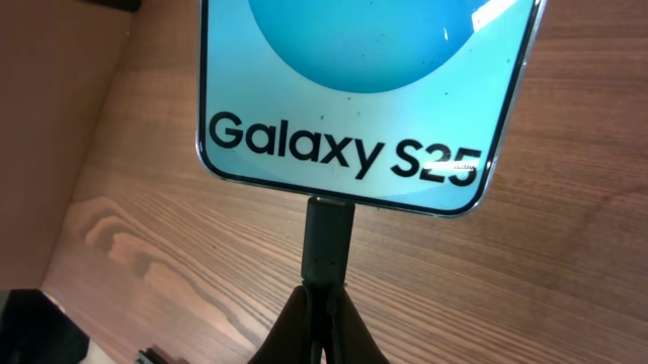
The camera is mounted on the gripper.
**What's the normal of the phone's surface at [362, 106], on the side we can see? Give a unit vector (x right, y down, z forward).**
x=-0.22, y=0.20, z=-0.96

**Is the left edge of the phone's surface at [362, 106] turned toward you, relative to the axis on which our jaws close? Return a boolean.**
False

